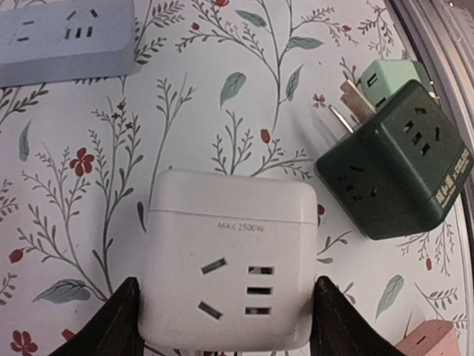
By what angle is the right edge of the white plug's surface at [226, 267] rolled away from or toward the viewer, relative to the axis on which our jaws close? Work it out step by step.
Normal (right, down, forward): [0.13, -0.21, -0.97]
Line between the fingertips: [1.00, 0.00, 0.03]
Result: 6° away
